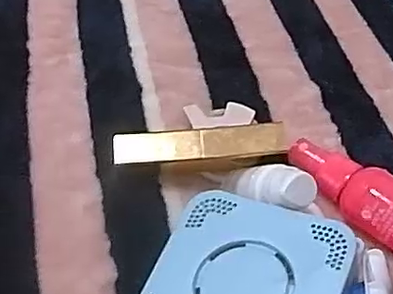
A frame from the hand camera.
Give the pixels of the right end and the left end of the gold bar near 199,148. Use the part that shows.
286,145 and 113,148
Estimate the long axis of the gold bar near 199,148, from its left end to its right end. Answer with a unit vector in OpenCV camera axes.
(1.00, -0.02, 0.02)
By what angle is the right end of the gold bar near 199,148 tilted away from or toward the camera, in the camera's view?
2° away.
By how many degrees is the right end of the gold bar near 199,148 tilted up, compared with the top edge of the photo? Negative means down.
1
